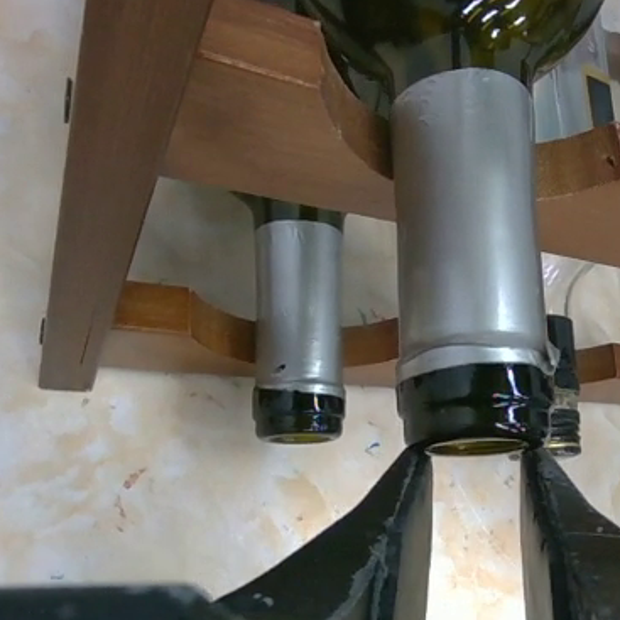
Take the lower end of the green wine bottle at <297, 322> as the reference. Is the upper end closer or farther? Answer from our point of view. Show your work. Ends: upper <297, 197>; lower <298, 443>
Axis, lower to upper (right, down, forward): x=0.00, y=-0.95, z=0.32
Result: Farther
